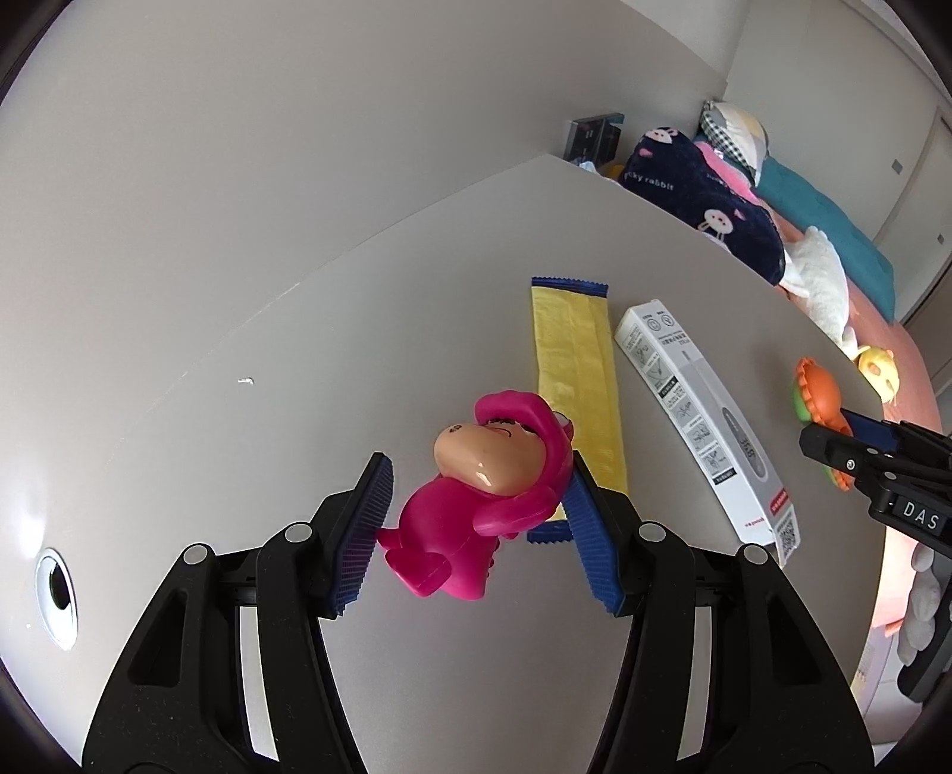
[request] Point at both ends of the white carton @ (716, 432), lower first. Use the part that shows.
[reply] (785, 564) and (629, 308)
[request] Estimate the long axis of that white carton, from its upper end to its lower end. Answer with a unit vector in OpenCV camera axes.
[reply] x=0.40, y=0.80, z=-0.45
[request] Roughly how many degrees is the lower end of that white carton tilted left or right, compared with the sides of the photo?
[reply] Right by 31 degrees
